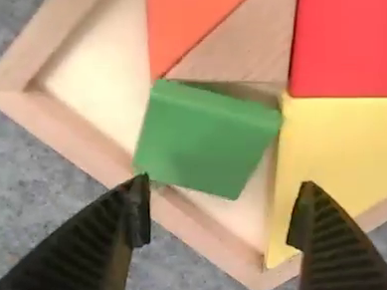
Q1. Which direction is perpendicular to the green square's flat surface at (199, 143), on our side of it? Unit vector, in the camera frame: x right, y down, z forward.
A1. [-0.11, 0.64, -0.76]

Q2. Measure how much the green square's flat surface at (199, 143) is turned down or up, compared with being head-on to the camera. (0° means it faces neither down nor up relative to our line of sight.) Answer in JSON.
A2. {"direction": "down", "degrees": 39}

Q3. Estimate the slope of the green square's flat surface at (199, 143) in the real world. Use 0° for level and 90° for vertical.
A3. 3 deg

